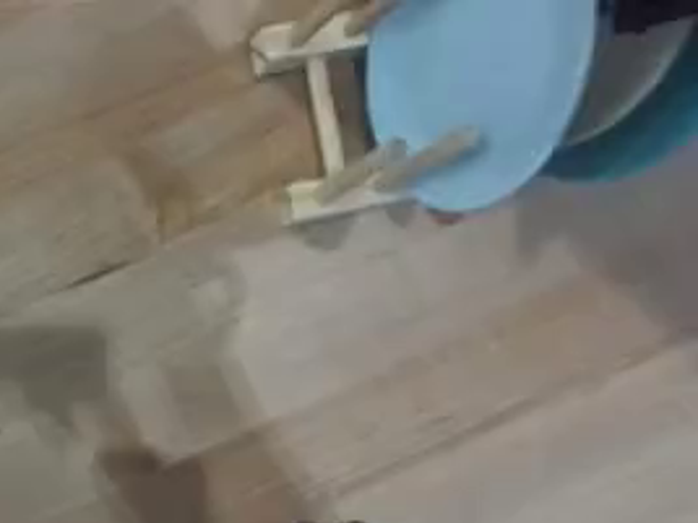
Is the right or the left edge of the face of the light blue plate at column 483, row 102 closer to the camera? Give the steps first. Normal (right, down, forward): [-0.78, 0.05, -0.62]
Result: the right edge
